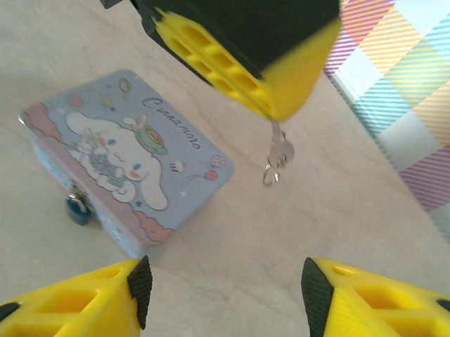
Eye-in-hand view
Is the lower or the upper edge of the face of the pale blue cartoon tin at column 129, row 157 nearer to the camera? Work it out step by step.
Normal (right, down, forward): [0.35, -0.50, -0.79]
Result: lower

